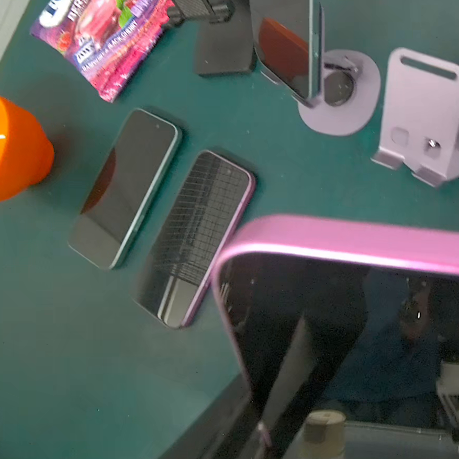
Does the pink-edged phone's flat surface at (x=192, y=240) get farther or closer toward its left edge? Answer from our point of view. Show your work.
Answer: Normal (right, down, forward): [-0.63, -0.07, -0.77]
Result: farther
